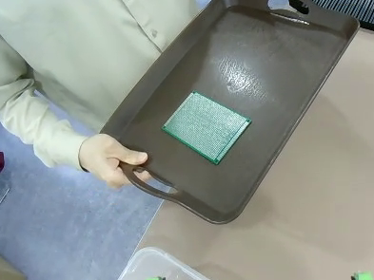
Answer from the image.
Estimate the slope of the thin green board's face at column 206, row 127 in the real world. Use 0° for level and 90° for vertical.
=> 5 degrees
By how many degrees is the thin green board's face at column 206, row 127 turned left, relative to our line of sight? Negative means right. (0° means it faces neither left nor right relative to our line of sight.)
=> 26
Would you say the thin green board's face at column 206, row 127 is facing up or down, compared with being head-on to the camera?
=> Up
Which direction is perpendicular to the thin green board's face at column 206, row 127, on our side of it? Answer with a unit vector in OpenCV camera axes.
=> x=-0.43, y=-0.47, z=-0.77
